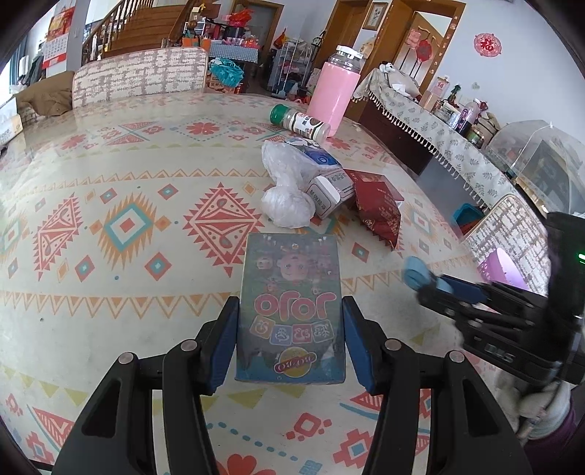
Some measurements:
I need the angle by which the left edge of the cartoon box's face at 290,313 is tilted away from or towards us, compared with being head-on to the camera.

1 degree towards.

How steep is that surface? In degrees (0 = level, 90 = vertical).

16 degrees.

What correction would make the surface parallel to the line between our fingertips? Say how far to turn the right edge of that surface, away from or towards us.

0 degrees.

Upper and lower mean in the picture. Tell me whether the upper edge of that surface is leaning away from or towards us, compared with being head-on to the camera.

Away.

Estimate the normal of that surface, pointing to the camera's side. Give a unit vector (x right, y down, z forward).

x=0.02, y=-0.56, z=-0.83

